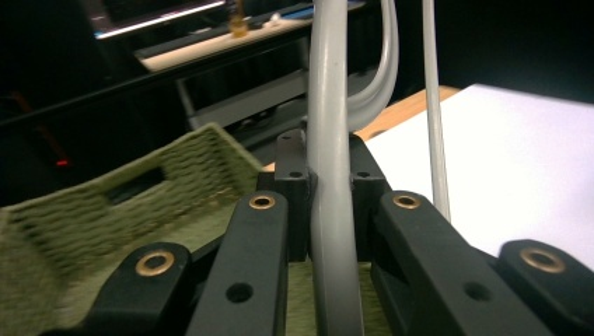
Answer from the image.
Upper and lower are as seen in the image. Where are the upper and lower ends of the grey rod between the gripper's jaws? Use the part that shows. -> 328,0 and 335,335
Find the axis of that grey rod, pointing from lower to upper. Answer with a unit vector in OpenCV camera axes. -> [0.01, -0.97, 0.23]
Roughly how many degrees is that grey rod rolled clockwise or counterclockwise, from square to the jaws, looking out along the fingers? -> 0°
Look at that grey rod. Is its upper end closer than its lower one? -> no
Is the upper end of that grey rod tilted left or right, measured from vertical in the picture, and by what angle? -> 1° left
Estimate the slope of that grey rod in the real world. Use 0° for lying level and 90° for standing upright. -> 42°
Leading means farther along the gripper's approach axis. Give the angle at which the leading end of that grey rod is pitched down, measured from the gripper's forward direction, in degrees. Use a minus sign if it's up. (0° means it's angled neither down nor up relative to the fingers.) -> -59
